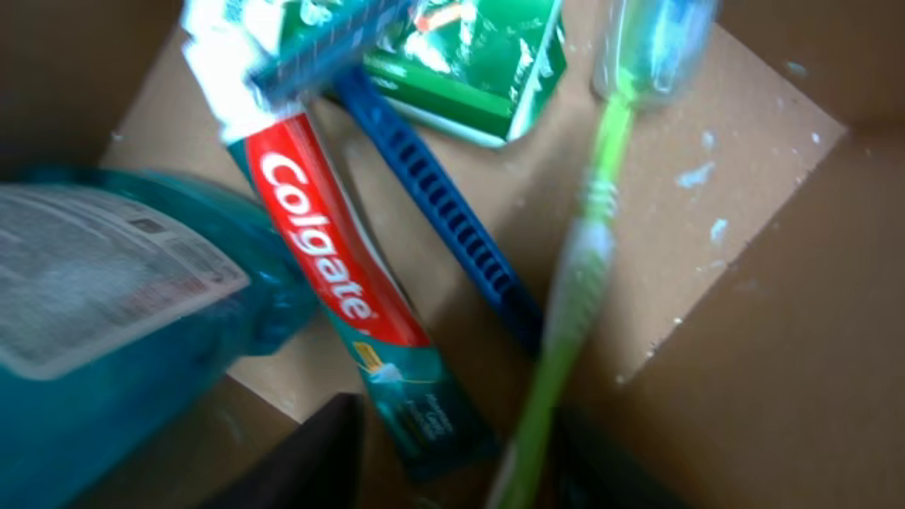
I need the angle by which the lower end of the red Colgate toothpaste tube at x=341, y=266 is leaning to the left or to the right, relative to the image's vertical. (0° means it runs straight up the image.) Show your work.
Ends: lower x=466, y=473; upper x=204, y=36
Result: Right by 31°.
